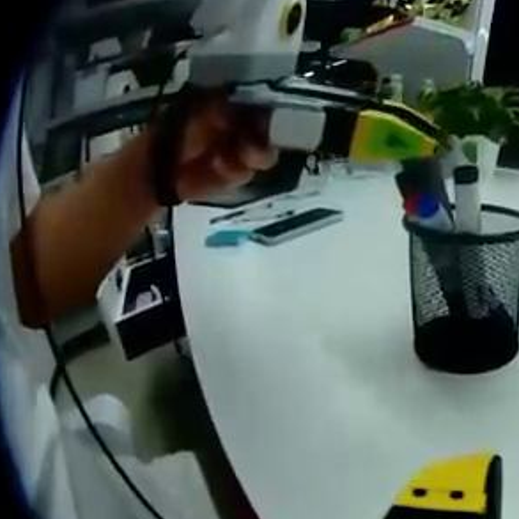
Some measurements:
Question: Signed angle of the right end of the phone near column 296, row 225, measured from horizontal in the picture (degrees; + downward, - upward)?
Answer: -19

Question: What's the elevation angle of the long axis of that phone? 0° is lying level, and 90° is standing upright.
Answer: 1°.

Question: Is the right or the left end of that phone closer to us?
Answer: Left.

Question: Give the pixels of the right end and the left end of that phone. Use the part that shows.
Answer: column 340, row 211 and column 253, row 241

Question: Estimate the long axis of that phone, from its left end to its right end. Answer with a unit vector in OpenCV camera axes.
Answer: x=0.87, y=-0.30, z=0.39

